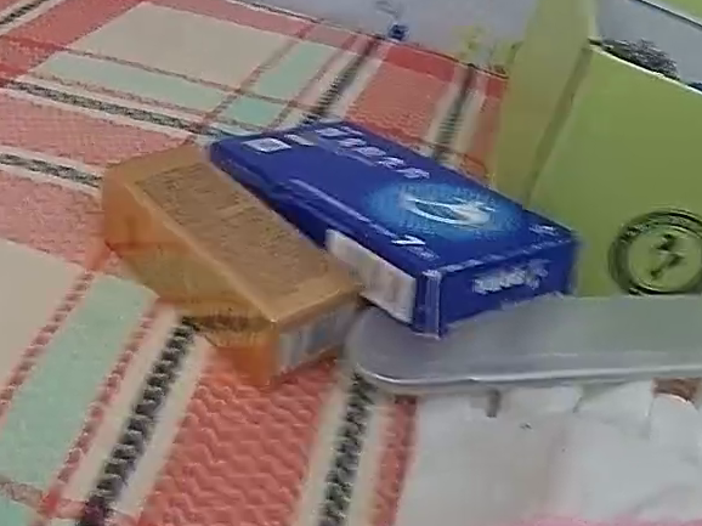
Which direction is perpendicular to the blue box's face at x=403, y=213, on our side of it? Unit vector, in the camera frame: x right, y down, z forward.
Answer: x=0.06, y=-0.87, z=-0.49
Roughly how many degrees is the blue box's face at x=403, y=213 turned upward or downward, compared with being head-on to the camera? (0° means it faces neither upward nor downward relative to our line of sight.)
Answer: upward by 64°
